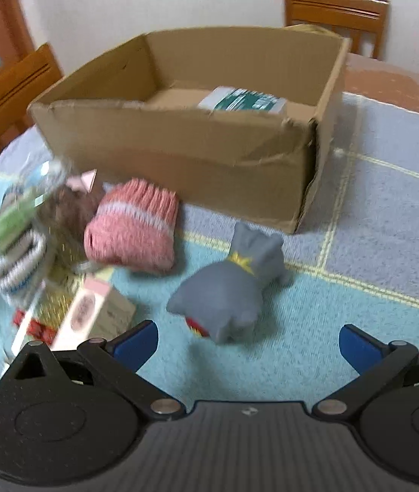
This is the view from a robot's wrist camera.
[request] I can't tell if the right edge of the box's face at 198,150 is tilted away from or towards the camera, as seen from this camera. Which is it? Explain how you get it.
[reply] Normal (right, down, forward): [-0.42, 0.81, -0.42]
Result: Towards
